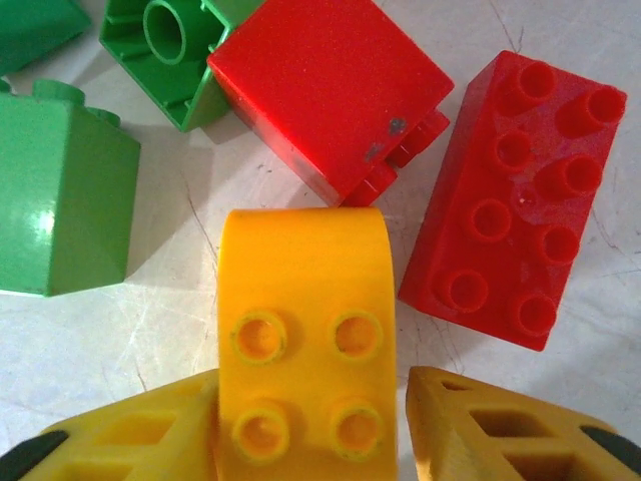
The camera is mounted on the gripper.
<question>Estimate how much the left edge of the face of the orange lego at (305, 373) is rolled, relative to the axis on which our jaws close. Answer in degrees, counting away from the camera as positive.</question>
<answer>-1</answer>
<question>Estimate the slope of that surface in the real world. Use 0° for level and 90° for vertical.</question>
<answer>2 deg</answer>
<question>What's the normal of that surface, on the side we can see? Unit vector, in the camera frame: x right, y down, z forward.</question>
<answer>x=0.02, y=-0.04, z=-1.00</answer>
